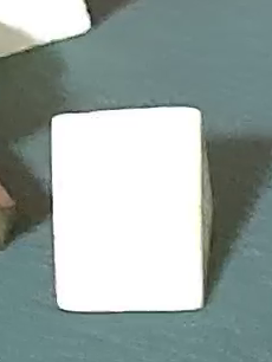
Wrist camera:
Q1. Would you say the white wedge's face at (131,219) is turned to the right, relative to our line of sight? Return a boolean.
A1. False

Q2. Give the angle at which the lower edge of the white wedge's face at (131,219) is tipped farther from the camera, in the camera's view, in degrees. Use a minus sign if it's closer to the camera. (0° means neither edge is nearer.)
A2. 4

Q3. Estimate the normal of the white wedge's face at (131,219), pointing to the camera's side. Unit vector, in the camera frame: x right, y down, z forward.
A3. [-0.22, 0.02, -0.97]

